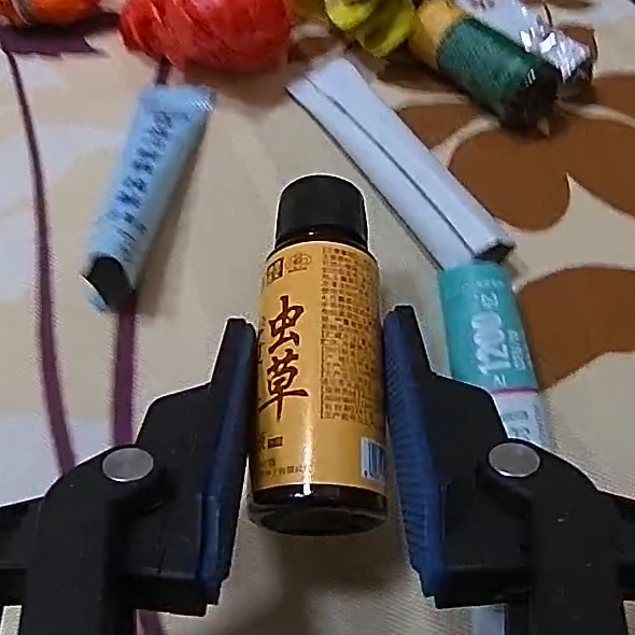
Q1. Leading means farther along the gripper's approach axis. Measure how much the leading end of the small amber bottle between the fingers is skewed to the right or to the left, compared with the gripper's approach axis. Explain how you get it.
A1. Ends: upper x=320, y=176; lower x=315, y=534
Axis, lower to upper (right, down, forward): [0.01, -0.83, 0.56]
Fingers: [-0.01, -0.47, 0.88]
Result: right by 1°

